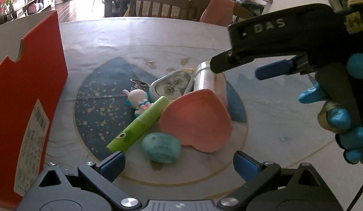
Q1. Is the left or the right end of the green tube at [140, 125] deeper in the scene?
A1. right

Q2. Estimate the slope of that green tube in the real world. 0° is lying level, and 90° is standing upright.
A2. 13 degrees

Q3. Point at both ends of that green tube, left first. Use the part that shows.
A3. [112, 153] and [167, 98]

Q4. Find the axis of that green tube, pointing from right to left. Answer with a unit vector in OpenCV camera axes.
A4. x=-0.61, y=0.64, z=-0.47

